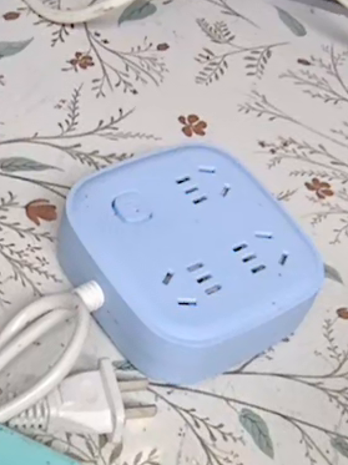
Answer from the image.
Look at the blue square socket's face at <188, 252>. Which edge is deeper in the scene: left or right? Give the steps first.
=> Normal (right, down, forward): x=0.22, y=-0.68, z=-0.70
Result: right
